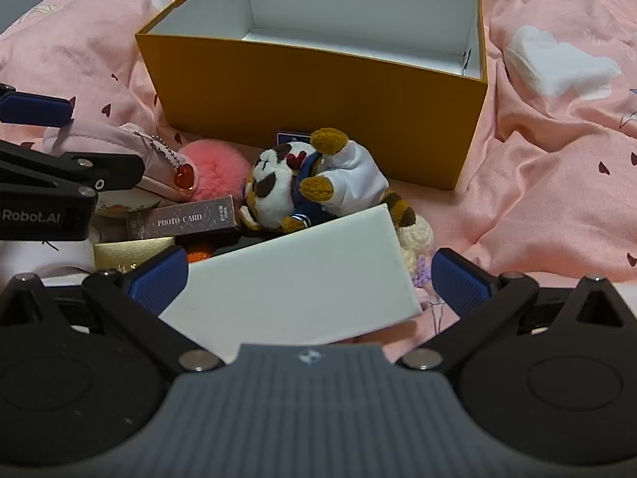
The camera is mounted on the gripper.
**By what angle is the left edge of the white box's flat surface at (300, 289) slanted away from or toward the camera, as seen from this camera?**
away from the camera by 11 degrees

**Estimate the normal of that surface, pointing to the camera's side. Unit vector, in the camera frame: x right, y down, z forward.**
(-0.15, 0.01, -0.99)

